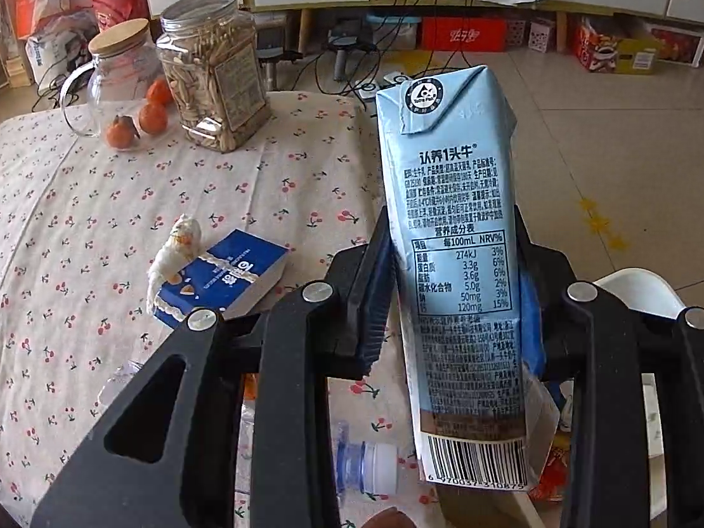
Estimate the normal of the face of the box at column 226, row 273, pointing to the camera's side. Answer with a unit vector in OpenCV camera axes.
[0.00, -0.78, -0.62]

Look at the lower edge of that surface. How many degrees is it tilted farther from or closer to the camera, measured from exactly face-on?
Closer to the camera by 51 degrees

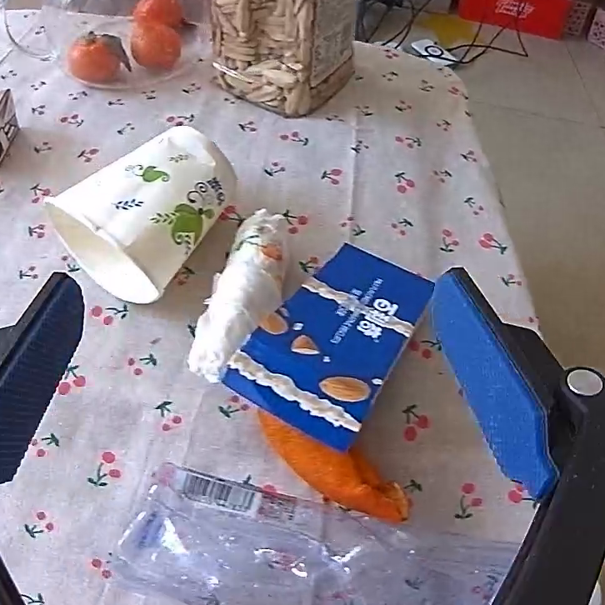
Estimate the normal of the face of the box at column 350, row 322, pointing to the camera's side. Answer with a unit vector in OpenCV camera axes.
[0.20, -0.73, -0.65]

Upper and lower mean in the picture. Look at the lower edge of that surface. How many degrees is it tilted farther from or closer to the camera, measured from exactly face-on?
Closer to the camera by 47 degrees

